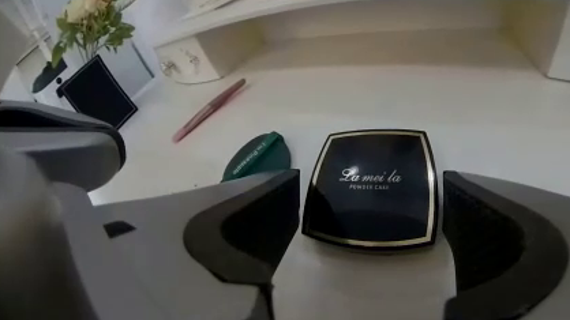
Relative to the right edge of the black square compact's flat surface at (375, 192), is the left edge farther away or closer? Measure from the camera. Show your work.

Normal (right, down, forward): (-0.46, -0.51, -0.73)
Result: farther away

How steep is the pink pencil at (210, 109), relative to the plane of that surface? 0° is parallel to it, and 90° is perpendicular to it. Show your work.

Ends: right (246, 79); left (173, 141)
Axis, left to right (right, down, forward): (0.69, -0.72, 0.02)
Other normal: (-0.46, -0.51, -0.73)
Result: 2 degrees

